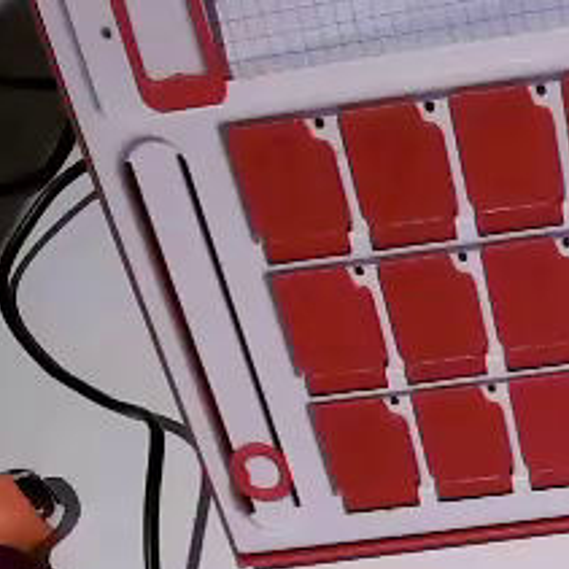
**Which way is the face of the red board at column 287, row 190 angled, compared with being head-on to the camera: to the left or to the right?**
To the left.

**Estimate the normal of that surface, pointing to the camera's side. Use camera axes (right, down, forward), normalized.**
x=-0.30, y=0.21, z=-0.93

